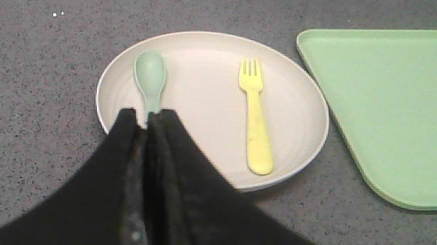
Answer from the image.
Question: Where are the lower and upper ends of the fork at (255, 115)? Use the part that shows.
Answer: (262, 174) and (249, 58)

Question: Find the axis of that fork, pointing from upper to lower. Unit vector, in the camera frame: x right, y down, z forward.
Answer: (0.00, 0.68, -0.74)

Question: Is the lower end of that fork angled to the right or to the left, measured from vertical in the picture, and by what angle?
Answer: to the right by 7°

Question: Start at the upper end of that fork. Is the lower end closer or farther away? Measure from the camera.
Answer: closer

